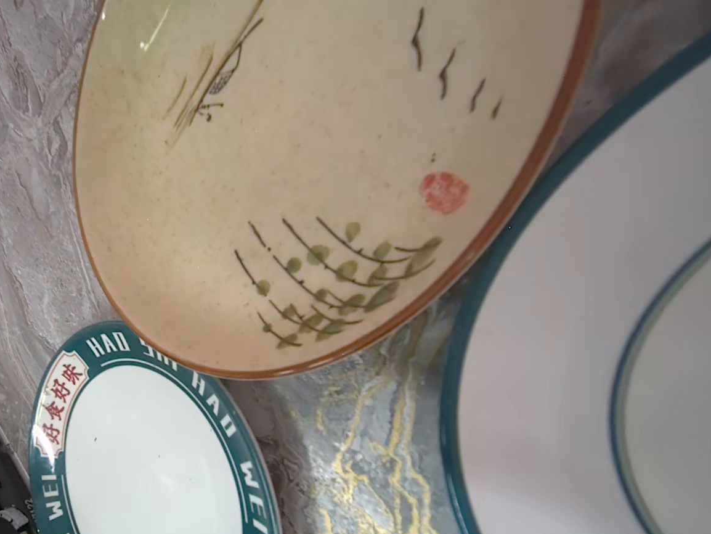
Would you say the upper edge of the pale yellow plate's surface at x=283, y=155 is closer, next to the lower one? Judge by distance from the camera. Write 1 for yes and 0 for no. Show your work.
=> Normal (right, down, forward): (-0.29, -0.10, -0.95)
Result: 0
